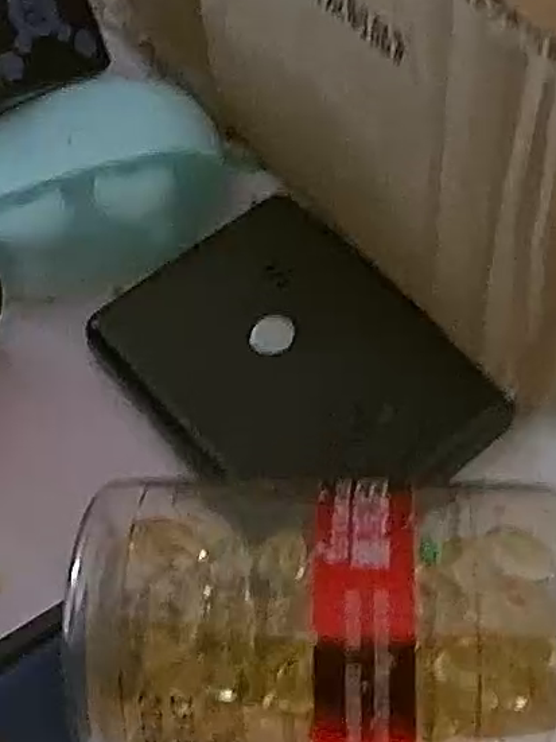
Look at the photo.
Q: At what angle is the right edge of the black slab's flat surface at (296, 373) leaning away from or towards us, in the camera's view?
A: 5° towards
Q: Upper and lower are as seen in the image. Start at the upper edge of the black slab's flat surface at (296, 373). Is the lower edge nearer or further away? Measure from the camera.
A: nearer
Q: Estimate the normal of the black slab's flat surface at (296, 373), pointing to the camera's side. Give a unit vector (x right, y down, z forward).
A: x=-0.08, y=-0.52, z=-0.85
